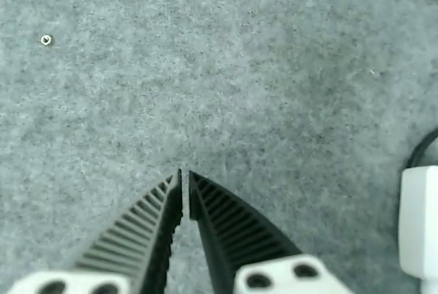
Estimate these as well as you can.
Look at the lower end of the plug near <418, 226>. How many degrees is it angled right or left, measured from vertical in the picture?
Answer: 2 deg left
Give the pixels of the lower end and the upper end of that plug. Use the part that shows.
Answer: <416, 292> and <420, 165>
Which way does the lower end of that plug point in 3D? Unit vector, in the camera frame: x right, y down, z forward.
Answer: (-0.16, 0.97, -0.16)
